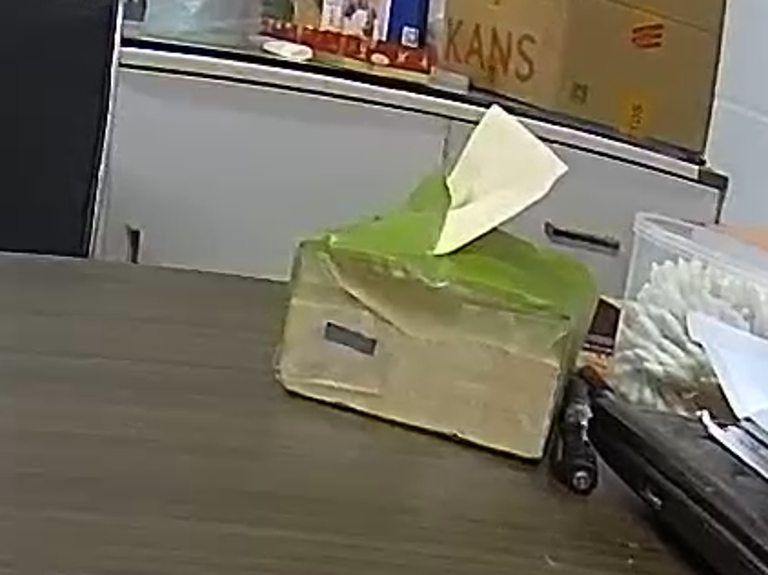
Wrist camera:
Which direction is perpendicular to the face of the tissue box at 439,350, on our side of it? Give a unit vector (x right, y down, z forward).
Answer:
(-0.15, 0.05, -0.99)
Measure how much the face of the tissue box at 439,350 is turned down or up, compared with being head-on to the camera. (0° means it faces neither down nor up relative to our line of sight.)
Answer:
5° down.
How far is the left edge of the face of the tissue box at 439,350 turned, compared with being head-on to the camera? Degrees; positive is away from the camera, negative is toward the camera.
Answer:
7
